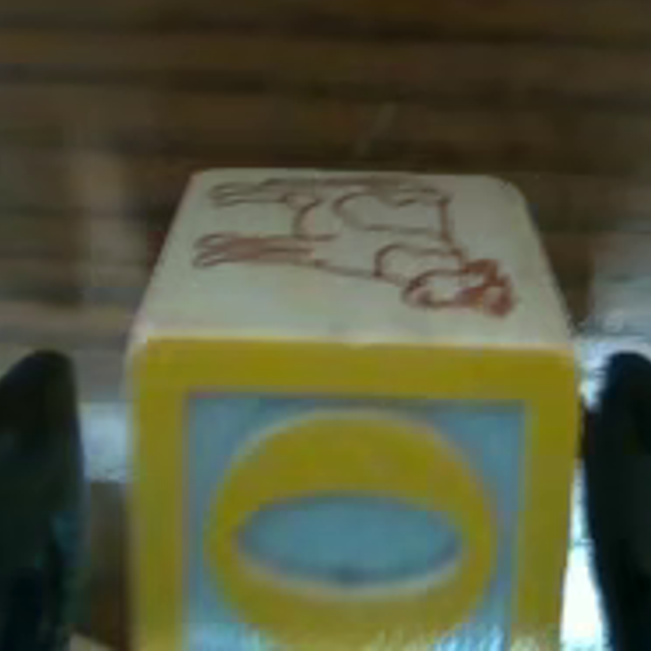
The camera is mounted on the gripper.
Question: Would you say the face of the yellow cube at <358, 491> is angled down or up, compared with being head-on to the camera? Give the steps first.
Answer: Normal (right, down, forward): x=-0.01, y=0.41, z=-0.91
Result: down

